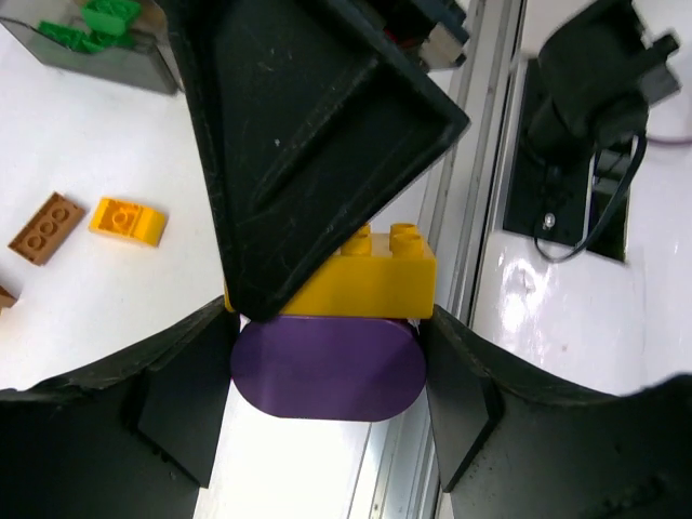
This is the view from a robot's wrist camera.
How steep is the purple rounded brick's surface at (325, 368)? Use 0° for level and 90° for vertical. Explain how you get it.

Normal (right, down, forward): [-0.07, 0.25, -0.97]
Up: [0.01, -0.29, -0.96]
Result: 31 degrees

